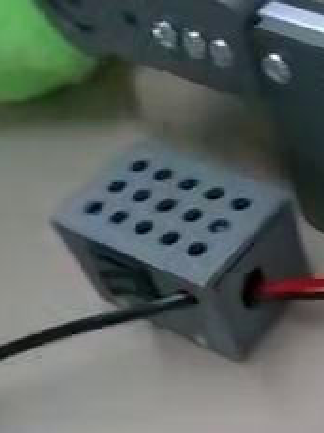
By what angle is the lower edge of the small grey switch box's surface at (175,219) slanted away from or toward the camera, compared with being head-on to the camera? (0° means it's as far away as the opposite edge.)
Toward the camera by 49°
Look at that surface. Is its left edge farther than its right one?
Yes
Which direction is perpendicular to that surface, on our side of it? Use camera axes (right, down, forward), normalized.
x=-0.31, y=-0.72, z=-0.62
